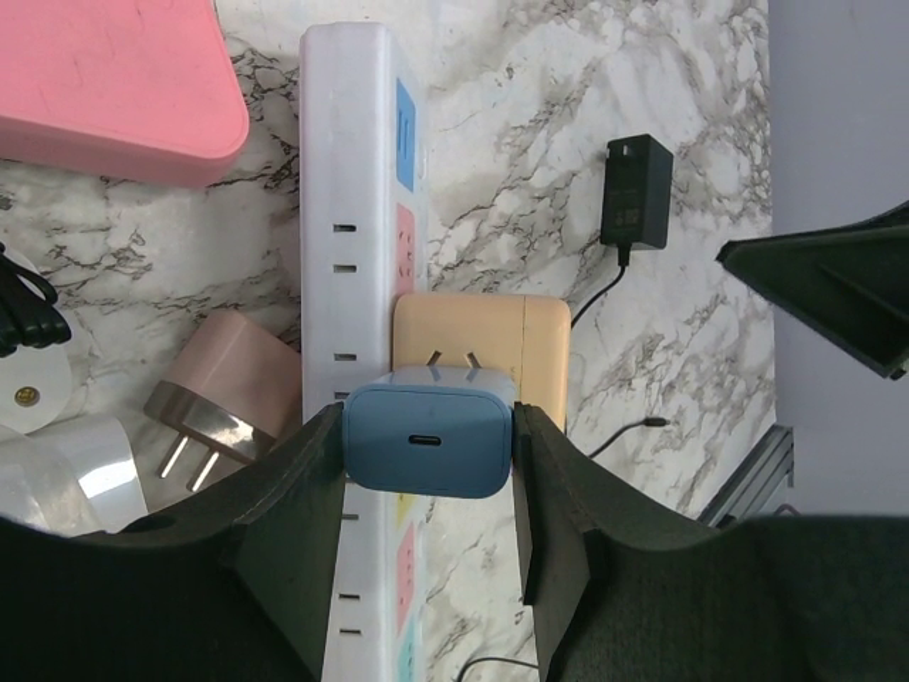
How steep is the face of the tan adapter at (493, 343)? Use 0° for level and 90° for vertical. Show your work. Normal (right, down, forward): (-0.11, 0.00, -0.99)
Up: (0.69, 0.07, -0.72)
Result: 51°
